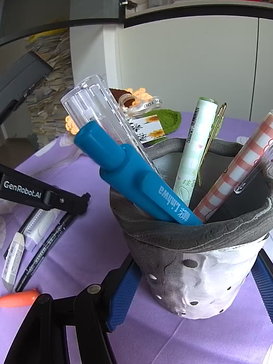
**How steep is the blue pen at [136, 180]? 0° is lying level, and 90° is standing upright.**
60 degrees

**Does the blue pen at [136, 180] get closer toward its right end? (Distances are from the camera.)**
No

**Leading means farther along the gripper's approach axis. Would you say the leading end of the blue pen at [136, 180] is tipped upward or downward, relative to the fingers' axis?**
Down

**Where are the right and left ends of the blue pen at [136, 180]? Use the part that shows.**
[196, 231] and [80, 129]

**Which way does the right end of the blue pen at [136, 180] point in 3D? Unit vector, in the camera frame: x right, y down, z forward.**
(0.63, 0.54, 0.55)

